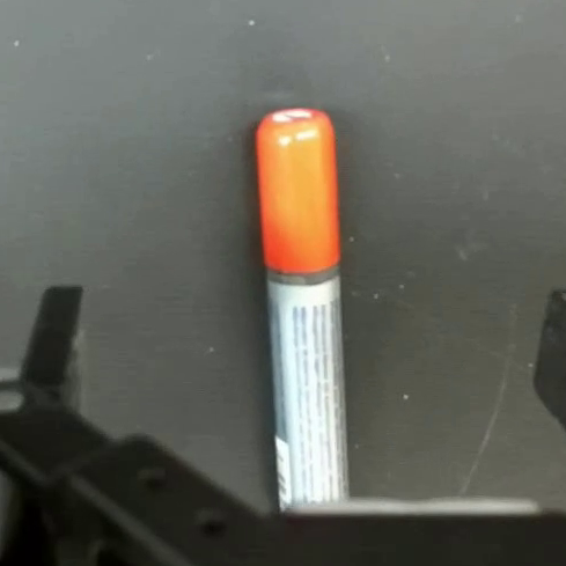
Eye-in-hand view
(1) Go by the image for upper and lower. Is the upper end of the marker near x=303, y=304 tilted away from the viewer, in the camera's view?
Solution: no
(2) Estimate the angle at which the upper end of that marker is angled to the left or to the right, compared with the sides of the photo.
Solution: left by 3 degrees
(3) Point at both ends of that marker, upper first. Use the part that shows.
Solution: x=292, y=109 and x=315, y=508
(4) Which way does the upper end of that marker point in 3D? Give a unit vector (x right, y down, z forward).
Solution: (-0.06, -0.92, -0.38)
